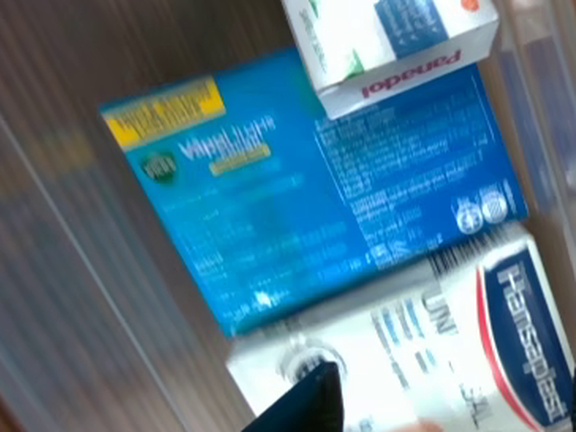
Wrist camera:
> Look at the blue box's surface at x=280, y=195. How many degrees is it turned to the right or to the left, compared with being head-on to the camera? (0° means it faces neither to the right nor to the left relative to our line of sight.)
left by 11 degrees
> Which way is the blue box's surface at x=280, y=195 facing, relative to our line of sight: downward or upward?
down
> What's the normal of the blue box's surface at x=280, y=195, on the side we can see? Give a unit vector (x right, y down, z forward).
x=-0.17, y=0.22, z=-0.96
